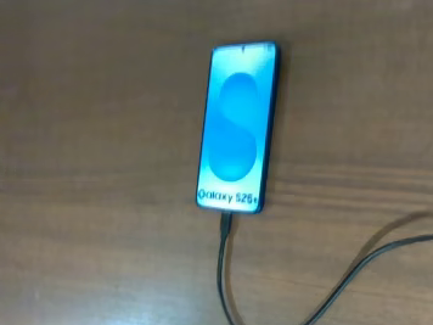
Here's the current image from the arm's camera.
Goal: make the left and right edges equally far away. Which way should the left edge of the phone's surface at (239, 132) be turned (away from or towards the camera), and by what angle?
Turn it towards the camera by 34°
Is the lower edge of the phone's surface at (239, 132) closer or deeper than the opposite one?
Closer
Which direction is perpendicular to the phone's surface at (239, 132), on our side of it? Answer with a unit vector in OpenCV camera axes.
[-0.60, -0.14, -0.79]
